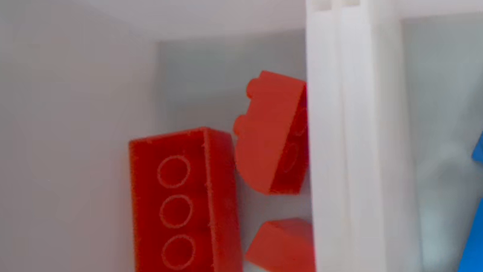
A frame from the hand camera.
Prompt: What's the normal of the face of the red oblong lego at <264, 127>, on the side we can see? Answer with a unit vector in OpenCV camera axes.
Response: [-0.48, -0.13, -0.87]

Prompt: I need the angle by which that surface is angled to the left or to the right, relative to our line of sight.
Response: left by 27°

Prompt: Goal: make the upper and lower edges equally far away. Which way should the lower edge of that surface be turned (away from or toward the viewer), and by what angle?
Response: turn it away from the viewer by 9°

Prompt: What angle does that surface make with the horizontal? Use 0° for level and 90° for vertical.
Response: 2°

